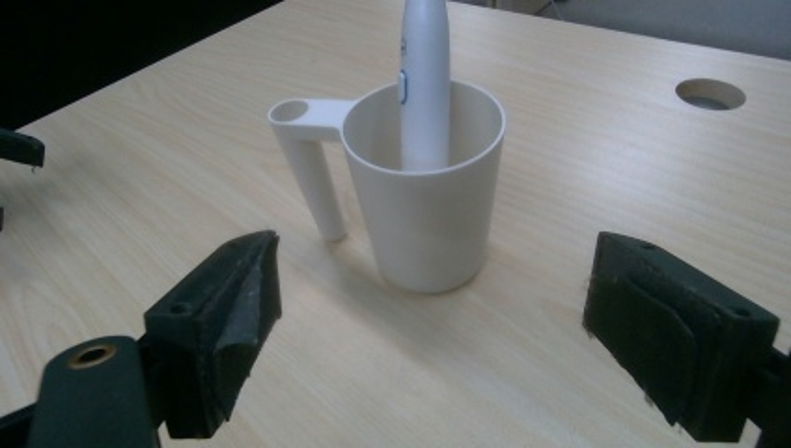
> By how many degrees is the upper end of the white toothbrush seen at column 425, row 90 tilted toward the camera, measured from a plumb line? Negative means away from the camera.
-28
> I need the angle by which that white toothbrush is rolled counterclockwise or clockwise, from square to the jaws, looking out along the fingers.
Counterclockwise by 2 degrees.
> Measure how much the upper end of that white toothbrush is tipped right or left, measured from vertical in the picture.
0 degrees.
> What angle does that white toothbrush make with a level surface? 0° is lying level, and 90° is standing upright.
62 degrees.
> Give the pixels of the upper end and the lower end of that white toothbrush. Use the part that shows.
column 424, row 0 and column 425, row 170
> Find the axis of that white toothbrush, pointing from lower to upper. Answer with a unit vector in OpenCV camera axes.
[-0.03, -0.94, -0.35]
